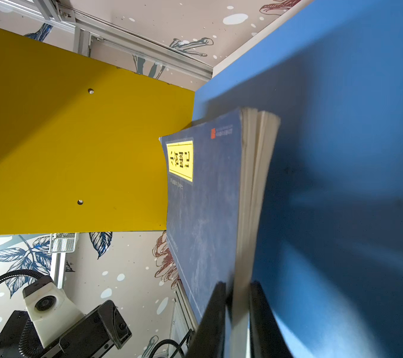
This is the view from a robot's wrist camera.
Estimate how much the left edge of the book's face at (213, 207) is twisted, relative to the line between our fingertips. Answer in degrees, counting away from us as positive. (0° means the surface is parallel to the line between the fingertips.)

63

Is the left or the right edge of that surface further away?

the left edge

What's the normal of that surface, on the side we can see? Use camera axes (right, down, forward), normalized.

[-0.96, 0.00, -0.29]

